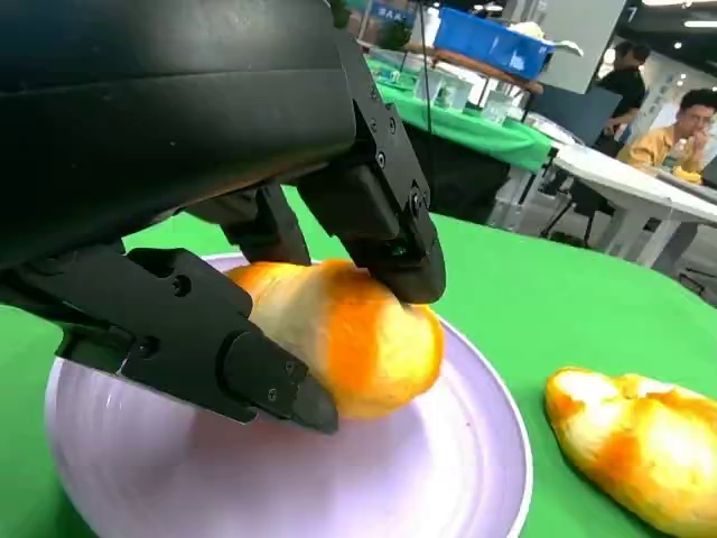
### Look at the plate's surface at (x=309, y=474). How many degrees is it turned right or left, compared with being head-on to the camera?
14° right

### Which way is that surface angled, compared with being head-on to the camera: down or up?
up

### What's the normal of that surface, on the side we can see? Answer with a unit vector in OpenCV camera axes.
(0.27, -0.86, -0.44)

